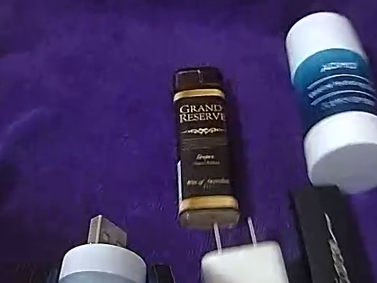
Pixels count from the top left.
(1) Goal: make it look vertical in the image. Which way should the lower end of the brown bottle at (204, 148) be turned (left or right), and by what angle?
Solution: turn it 5° left
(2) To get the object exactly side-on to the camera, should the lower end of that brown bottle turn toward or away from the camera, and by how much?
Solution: turn it 38° away from the camera
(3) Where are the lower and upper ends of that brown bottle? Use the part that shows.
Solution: (210, 230) and (195, 67)
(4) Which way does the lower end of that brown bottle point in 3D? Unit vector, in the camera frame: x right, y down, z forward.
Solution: x=0.05, y=0.79, z=-0.61
